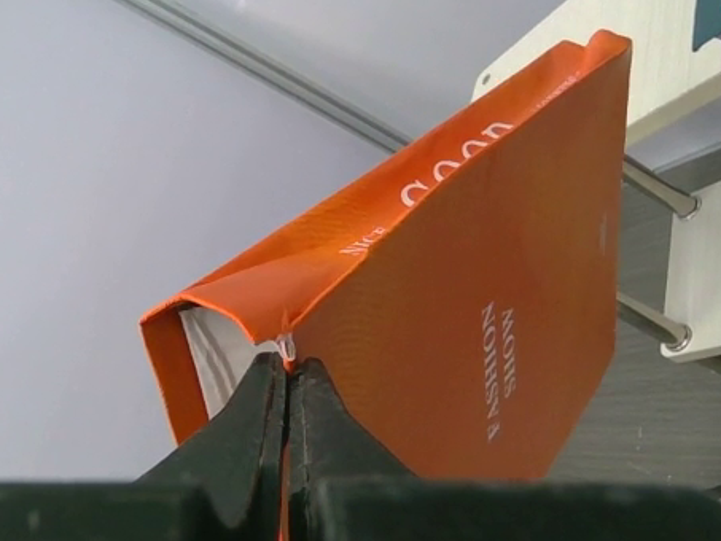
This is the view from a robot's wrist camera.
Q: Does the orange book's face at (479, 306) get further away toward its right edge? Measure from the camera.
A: Yes.
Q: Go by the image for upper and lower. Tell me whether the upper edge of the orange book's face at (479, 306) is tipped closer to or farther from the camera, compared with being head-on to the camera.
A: Closer.
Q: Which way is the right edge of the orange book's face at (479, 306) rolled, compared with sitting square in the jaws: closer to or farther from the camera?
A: Farther.
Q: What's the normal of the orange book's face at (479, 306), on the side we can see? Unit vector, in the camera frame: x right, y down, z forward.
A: [0.76, 0.10, -0.64]
